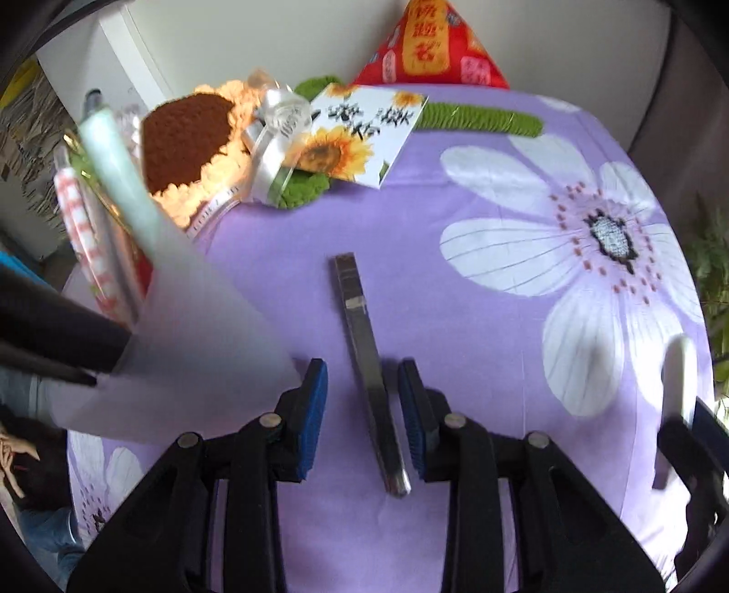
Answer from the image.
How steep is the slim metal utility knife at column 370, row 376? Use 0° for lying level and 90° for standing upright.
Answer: 1°
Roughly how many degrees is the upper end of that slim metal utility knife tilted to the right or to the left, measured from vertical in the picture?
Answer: left by 13°
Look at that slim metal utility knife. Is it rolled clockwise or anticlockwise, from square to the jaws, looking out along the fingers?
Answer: anticlockwise
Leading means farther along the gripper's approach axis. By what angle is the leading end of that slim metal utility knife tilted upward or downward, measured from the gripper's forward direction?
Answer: up by 50°
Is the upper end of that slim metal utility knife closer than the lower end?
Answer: no
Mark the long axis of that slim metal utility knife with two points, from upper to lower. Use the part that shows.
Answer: column 342, row 253 and column 399, row 497
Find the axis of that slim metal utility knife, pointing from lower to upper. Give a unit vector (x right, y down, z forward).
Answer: [-0.21, -0.89, 0.40]
